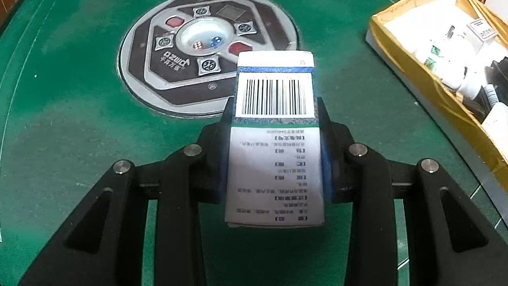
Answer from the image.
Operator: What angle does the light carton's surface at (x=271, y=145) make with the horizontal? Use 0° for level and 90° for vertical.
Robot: 11 degrees
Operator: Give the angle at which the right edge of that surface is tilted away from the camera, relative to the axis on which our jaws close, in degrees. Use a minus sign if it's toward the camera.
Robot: -1
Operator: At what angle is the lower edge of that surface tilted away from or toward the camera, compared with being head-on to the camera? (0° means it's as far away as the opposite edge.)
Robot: toward by 14 degrees
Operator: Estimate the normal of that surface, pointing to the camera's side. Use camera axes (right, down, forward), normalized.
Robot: x=-0.07, y=-0.25, z=-0.97
